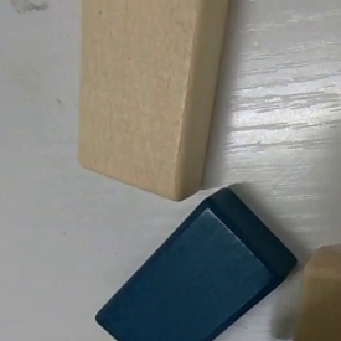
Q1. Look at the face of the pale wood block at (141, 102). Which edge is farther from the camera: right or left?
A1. left

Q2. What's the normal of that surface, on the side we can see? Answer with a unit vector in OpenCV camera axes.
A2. x=-0.49, y=0.22, z=-0.84

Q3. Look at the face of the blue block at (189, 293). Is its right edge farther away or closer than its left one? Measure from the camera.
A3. closer

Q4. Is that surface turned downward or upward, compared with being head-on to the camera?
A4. down

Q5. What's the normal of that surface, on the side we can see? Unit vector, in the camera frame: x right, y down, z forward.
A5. x=-0.50, y=0.21, z=-0.84

